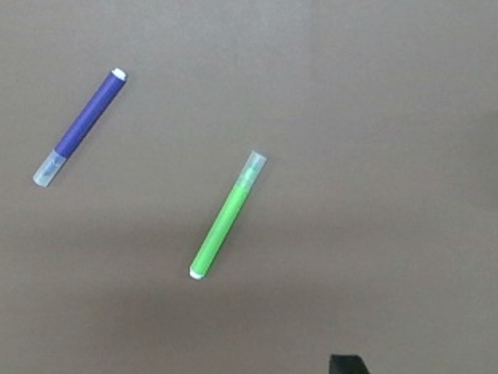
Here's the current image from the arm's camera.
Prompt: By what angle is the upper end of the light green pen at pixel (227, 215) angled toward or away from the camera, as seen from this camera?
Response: Toward by 9°.

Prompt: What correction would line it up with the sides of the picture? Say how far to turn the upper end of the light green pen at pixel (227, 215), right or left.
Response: Turn it left by 28°.

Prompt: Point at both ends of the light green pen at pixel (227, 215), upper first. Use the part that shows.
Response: (260, 154) and (193, 277)

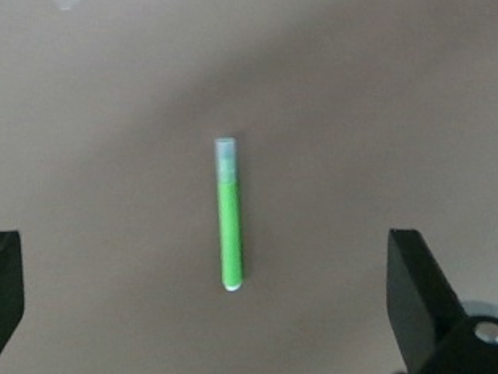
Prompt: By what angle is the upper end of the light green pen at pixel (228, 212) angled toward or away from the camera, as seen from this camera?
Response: Toward by 25°.

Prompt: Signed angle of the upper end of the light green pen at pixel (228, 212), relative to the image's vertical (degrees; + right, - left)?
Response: -4

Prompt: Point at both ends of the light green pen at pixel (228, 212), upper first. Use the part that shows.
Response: (224, 138) and (234, 291)

